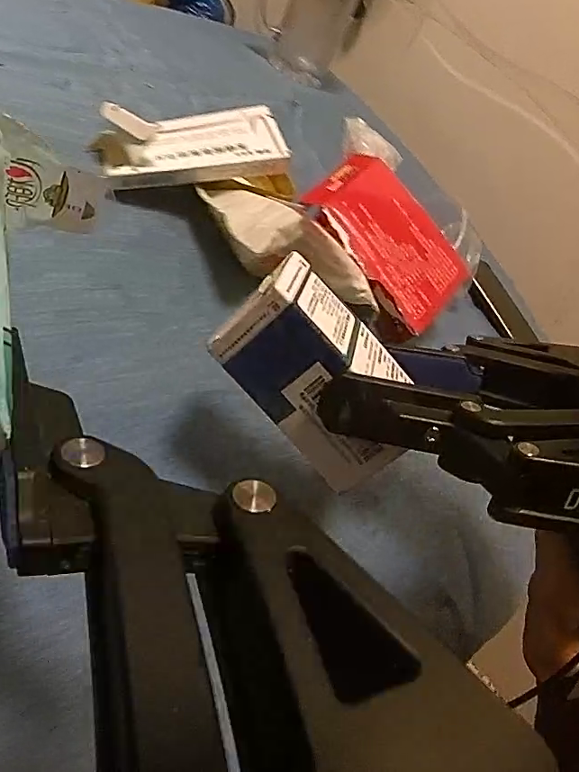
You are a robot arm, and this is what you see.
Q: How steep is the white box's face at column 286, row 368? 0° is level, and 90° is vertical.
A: 76 degrees
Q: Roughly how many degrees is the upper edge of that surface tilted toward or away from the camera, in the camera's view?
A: 25 degrees toward the camera
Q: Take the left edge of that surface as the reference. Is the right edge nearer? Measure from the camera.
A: yes
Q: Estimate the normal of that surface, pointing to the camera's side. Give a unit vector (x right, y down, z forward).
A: x=-0.13, y=0.44, z=-0.89
